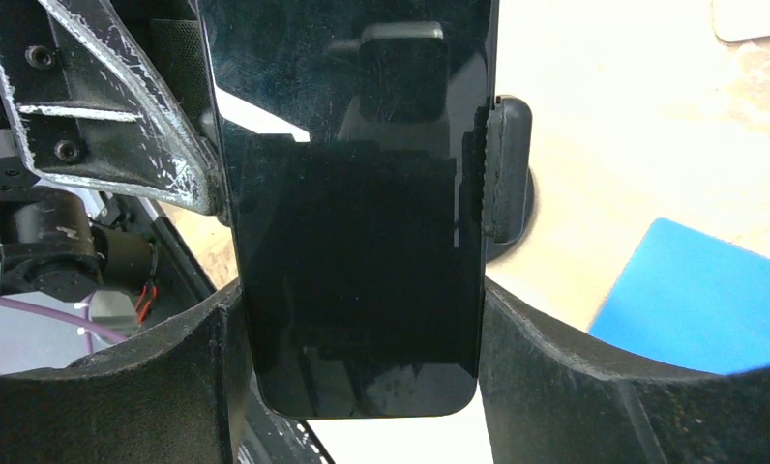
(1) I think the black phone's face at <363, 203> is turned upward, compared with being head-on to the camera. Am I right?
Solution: no
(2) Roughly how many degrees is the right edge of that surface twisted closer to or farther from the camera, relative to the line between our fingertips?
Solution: 0 deg
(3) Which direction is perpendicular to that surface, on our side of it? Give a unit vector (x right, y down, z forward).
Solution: x=0.03, y=0.31, z=-0.95
